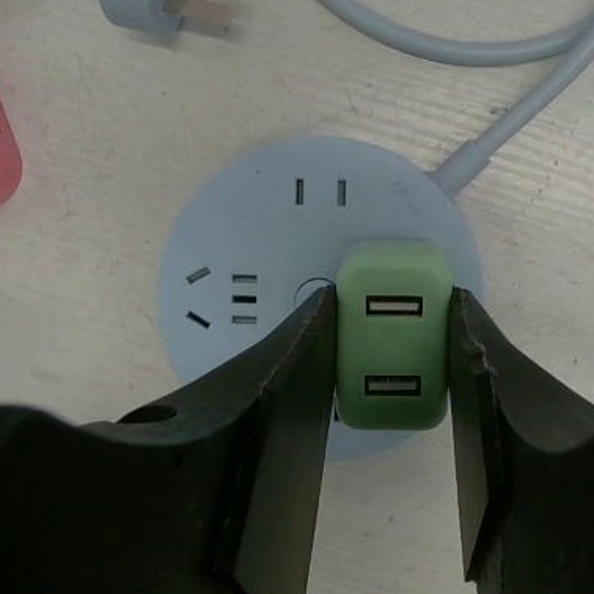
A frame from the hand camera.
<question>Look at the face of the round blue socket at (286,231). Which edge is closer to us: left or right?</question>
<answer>right</answer>
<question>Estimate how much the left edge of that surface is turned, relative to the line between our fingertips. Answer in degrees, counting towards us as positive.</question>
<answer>1</answer>
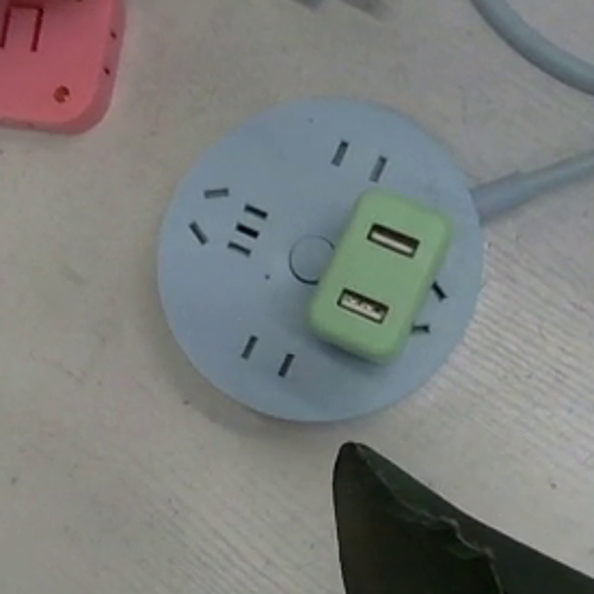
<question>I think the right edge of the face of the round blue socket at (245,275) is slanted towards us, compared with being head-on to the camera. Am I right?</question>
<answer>yes</answer>
